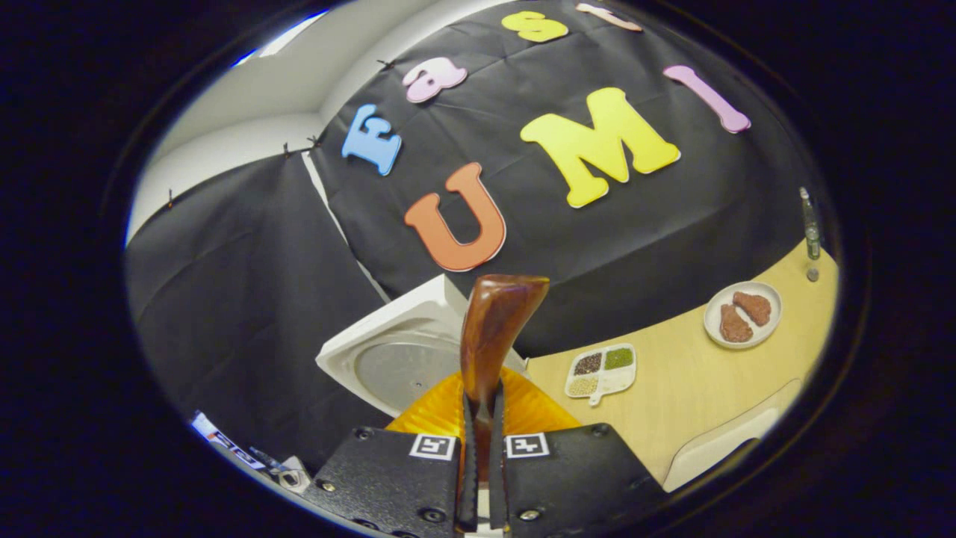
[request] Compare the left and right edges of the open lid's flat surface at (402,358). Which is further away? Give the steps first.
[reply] Normal (right, down, forward): [-0.08, 0.40, -0.92]
Result: Left.
